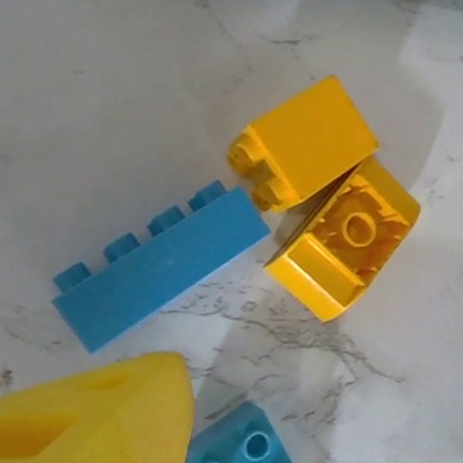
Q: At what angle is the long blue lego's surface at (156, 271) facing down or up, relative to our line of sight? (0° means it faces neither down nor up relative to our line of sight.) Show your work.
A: Normal (right, down, forward): (0.21, -0.11, -0.97)
Result: 2° up
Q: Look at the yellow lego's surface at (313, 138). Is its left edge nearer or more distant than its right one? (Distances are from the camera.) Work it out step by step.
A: Normal (right, down, forward): (0.21, -0.09, -0.97)
Result: nearer
